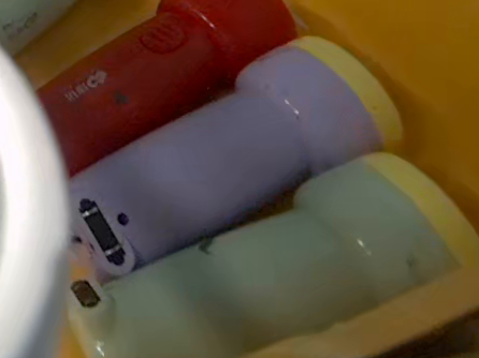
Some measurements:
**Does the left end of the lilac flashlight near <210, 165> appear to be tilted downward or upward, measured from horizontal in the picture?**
downward

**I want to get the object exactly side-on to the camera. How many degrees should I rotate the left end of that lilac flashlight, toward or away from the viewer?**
turn it away from the viewer by 18°

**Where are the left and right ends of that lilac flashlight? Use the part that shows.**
<67, 247> and <370, 73>

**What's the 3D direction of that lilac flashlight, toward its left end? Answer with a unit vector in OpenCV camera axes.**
[-0.79, 0.53, -0.31]

